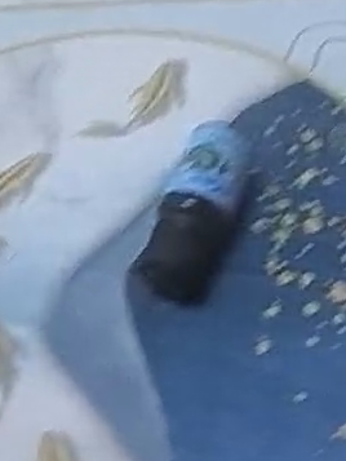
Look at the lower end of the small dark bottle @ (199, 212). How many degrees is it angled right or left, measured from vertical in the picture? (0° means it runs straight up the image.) 18° left
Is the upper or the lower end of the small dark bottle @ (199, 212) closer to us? lower
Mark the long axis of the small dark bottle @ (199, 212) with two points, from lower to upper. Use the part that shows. (170, 301) and (227, 124)
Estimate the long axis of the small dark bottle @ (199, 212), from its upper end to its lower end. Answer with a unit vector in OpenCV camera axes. x=-0.29, y=0.87, z=-0.40
